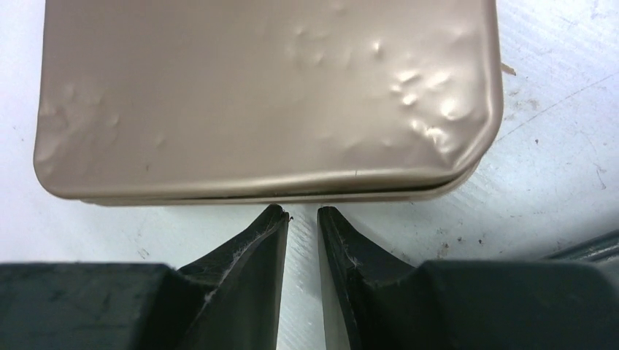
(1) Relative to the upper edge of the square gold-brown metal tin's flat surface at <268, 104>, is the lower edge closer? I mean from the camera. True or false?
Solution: True.
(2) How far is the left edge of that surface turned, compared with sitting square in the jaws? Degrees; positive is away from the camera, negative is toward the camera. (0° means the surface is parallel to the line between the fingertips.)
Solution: 13
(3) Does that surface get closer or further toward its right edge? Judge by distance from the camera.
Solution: Closer.
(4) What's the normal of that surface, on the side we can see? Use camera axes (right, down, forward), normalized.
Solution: x=-0.21, y=-0.08, z=-0.97
